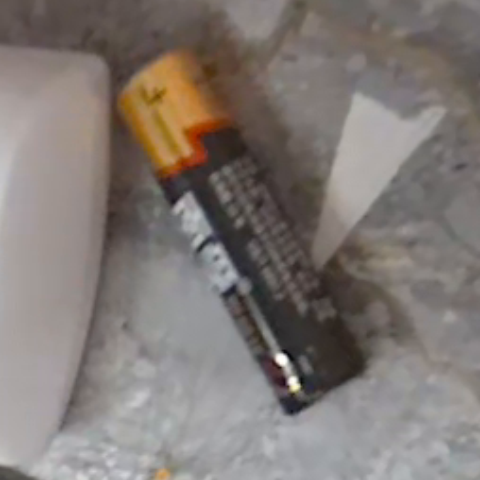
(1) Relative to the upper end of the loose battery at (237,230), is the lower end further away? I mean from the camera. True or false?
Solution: false
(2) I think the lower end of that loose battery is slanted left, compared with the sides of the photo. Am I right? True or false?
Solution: false
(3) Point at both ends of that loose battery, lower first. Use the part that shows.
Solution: (329,394) and (143,62)
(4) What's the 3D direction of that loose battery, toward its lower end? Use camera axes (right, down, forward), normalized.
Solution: x=0.52, y=0.84, z=-0.15
